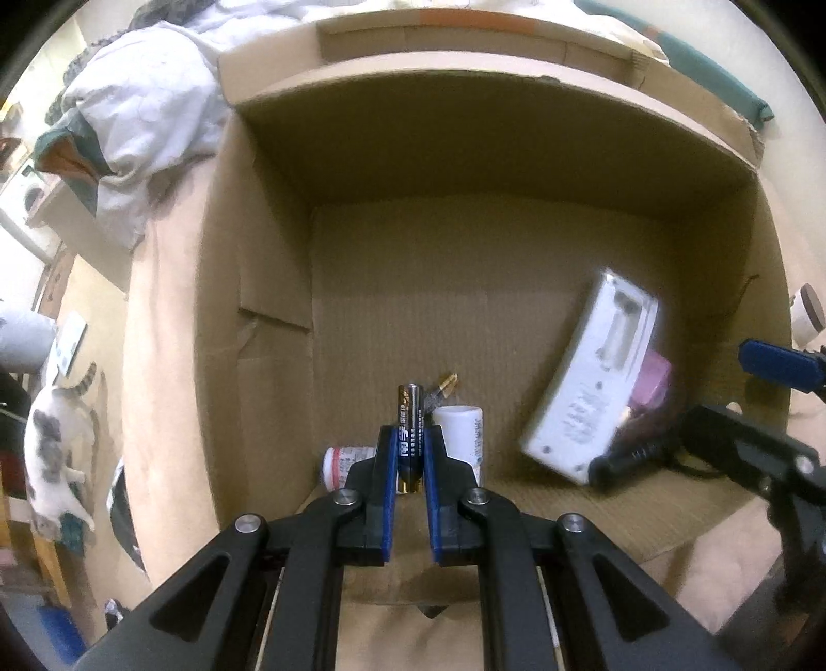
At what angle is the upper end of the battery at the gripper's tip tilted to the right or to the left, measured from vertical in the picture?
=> 0°
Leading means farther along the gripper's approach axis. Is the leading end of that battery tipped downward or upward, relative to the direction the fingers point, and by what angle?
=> Up by 64°
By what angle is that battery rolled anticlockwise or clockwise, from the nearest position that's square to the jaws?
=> Anticlockwise by 1°
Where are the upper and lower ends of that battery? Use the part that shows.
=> [410, 383] and [410, 493]
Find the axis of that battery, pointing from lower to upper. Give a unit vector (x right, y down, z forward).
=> [-0.01, -0.97, 0.23]
